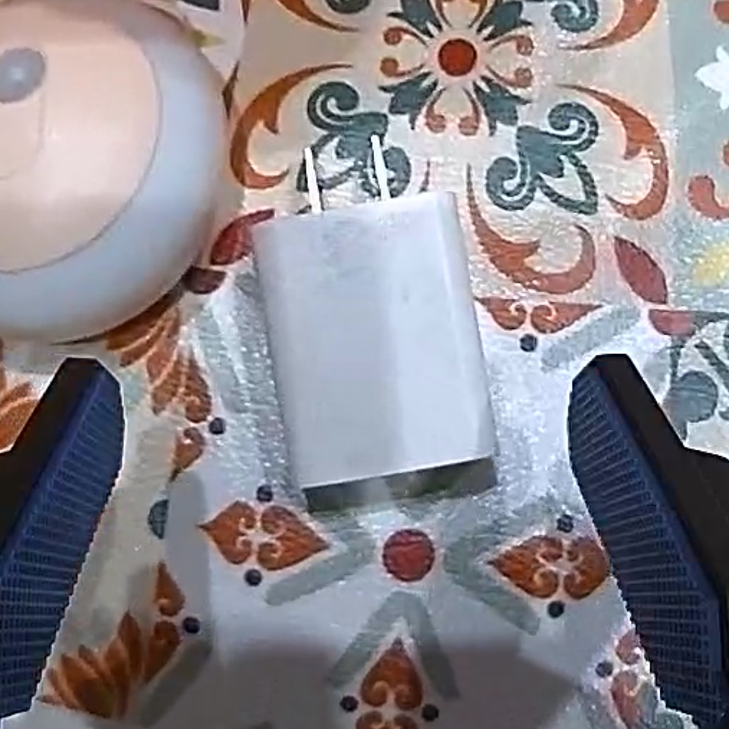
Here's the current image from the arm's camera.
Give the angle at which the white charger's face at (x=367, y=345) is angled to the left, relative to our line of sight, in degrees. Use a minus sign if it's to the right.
4
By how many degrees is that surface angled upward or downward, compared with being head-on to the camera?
Upward by 6°
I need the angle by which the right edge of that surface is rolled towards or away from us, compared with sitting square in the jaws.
Towards us by 5°
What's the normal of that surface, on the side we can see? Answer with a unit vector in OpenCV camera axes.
[-0.07, -0.08, -0.99]
